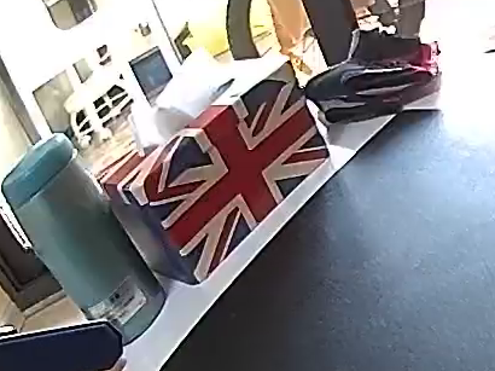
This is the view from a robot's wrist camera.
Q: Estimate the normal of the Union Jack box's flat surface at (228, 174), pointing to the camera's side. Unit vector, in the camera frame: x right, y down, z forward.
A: (0.53, 0.08, -0.85)
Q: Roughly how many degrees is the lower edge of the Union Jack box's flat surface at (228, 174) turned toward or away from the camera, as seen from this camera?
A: Away by 5°
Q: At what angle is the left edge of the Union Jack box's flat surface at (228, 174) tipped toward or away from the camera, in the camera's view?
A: Toward by 30°
